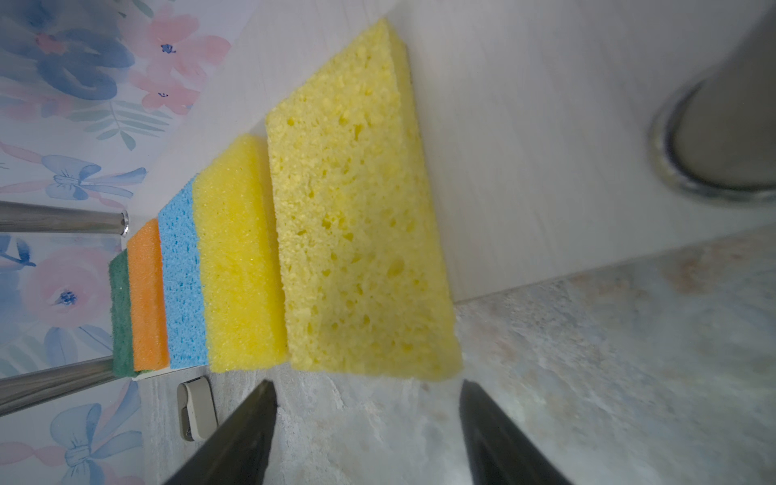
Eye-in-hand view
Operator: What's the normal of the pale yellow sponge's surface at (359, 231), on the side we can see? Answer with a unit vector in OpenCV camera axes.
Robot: [-0.50, -0.02, -0.87]
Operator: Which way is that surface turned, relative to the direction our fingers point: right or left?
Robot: left
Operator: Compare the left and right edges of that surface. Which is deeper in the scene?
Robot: the left edge
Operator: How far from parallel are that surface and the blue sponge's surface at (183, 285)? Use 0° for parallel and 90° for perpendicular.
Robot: 2°
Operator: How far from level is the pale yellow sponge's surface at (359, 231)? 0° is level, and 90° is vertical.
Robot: 2°
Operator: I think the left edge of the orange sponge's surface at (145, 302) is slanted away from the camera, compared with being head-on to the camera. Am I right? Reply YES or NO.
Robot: YES
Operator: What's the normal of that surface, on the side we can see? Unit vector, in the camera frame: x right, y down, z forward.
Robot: [-0.52, -0.02, -0.85]
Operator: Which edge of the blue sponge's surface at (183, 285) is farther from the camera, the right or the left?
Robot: the left edge
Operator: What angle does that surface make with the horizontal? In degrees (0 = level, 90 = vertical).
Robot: 0°
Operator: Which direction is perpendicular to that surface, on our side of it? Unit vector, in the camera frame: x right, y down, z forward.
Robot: [-0.52, -0.02, -0.85]
